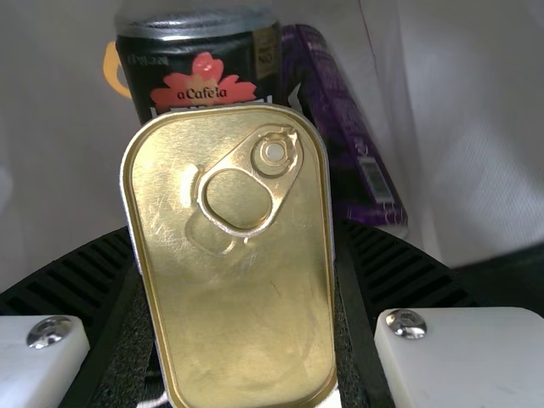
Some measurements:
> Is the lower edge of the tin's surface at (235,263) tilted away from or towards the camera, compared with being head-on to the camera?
away
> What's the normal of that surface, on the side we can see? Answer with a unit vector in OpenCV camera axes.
x=0.10, y=0.14, z=-0.98
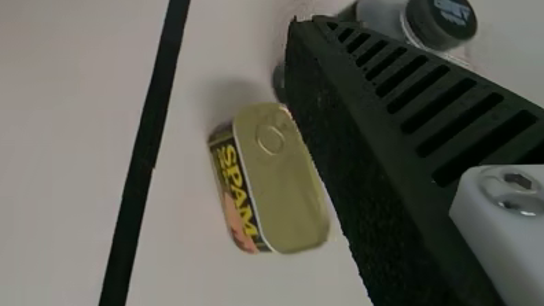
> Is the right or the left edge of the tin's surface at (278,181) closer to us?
left
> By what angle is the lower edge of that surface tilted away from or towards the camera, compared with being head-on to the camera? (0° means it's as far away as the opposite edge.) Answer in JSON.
{"direction": "towards", "degrees": 12}
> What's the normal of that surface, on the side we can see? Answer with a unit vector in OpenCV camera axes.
x=0.48, y=-0.23, z=-0.85
